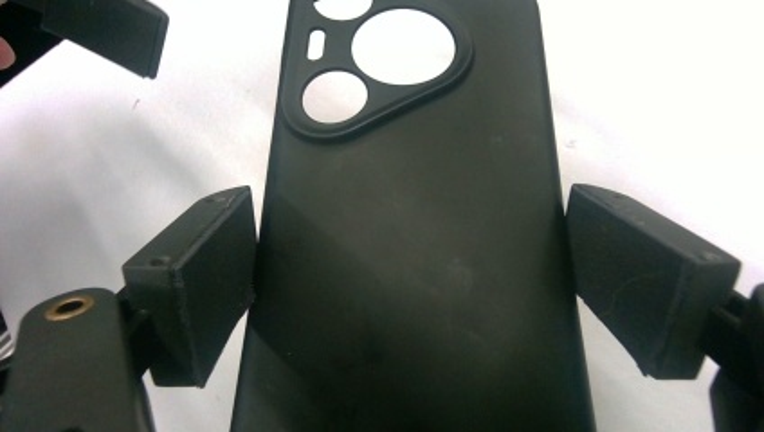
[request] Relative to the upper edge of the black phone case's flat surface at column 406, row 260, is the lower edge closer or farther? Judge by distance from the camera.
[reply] Closer
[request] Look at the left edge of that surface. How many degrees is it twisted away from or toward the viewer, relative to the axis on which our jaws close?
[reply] Away by 4°
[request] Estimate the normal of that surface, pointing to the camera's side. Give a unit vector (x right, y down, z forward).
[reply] (-0.06, -0.31, -0.95)
